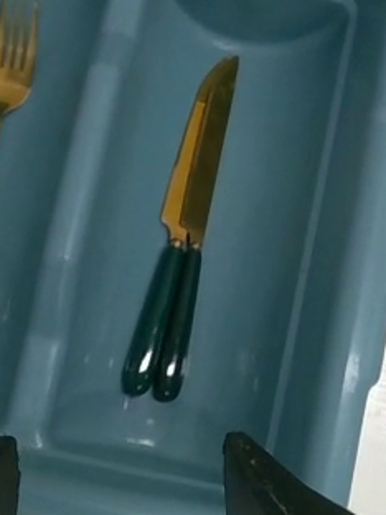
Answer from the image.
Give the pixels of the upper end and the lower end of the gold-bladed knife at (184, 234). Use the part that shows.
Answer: (218, 53) and (152, 400)
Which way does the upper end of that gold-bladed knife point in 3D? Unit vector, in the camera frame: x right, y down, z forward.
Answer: (0.17, -0.94, 0.30)
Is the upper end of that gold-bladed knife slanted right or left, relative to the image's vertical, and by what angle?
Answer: Right by 11°.
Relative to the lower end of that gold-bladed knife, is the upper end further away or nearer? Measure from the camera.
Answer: Further away.
